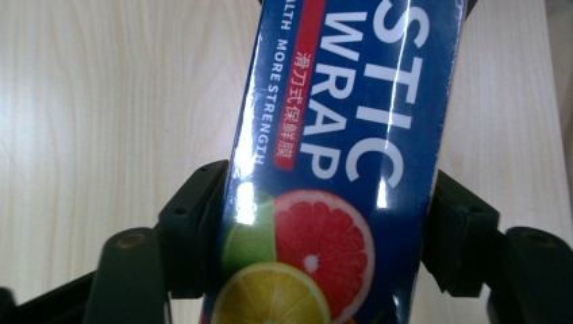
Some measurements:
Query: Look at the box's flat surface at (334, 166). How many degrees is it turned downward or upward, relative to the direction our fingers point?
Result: Up by 15 deg.
